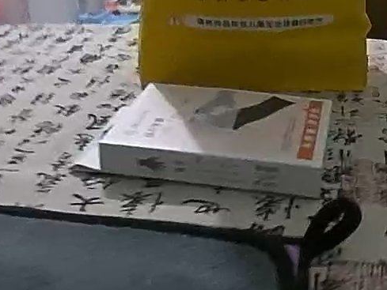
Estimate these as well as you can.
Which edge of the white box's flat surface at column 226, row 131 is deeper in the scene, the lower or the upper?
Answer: upper
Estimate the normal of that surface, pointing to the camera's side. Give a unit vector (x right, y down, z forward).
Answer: (-0.03, -0.88, -0.48)
